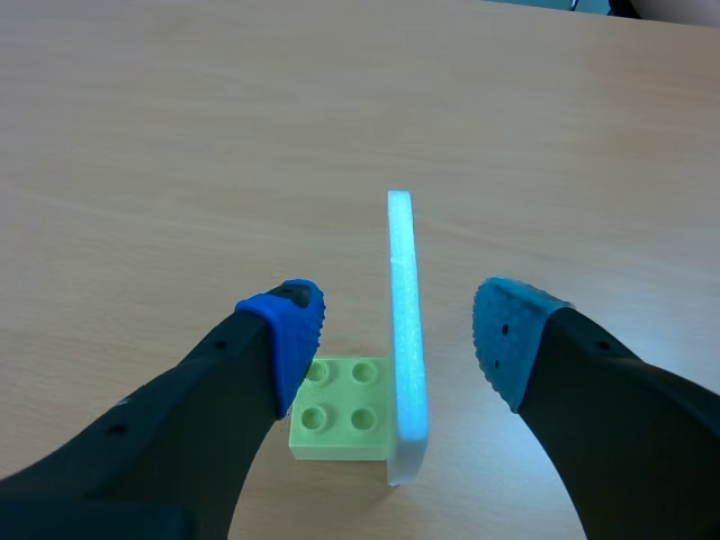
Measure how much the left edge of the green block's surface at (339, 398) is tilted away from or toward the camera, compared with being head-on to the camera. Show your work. Normal (right, down, forward): x=-0.06, y=-0.55, z=-0.83
Result: Away from the camera by 6 deg
